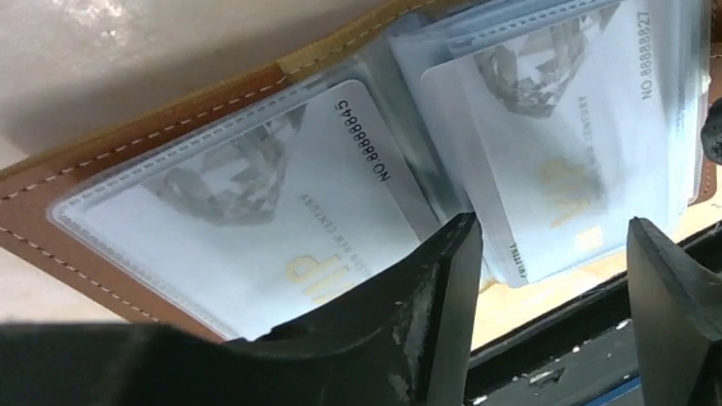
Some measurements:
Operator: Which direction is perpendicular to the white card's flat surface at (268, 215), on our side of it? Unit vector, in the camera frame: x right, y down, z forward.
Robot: x=0.19, y=0.63, z=-0.75
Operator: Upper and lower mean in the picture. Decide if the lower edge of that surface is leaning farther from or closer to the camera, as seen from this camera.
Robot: Farther from the camera
